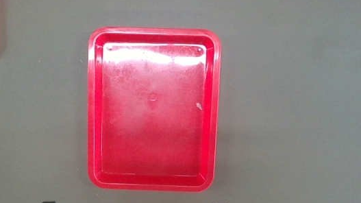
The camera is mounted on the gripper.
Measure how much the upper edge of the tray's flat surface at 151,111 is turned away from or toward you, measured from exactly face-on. toward me by 6 degrees
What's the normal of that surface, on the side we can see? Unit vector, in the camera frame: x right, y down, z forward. (0.08, 0.06, -1.00)
